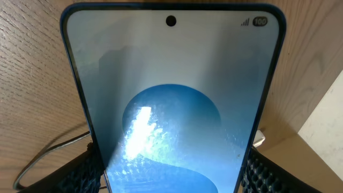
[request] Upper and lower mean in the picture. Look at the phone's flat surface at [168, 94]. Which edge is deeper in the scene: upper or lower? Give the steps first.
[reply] Normal (right, down, forward): x=-0.03, y=0.45, z=-0.89
Result: lower
